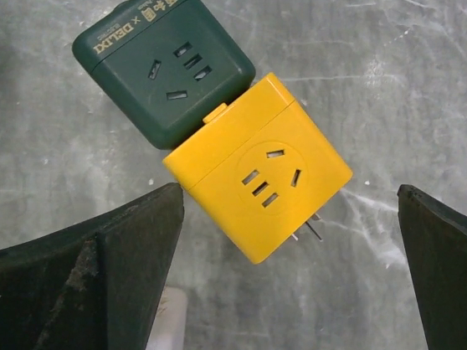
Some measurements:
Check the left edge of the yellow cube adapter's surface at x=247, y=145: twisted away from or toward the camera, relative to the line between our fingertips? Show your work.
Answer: Normal (right, down, forward): [0.08, 0.06, -0.99]
Line between the fingertips: [0.98, 0.01, -0.19]
Result: toward the camera
